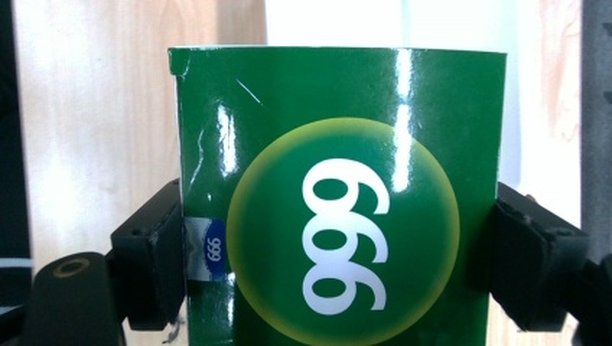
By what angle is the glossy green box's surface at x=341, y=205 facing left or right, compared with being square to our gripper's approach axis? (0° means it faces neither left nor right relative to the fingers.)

1 degree right

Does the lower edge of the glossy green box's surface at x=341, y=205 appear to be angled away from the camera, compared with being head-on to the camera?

Yes

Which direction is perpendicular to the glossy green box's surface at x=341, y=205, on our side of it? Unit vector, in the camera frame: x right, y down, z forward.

x=0.02, y=0.15, z=-0.99

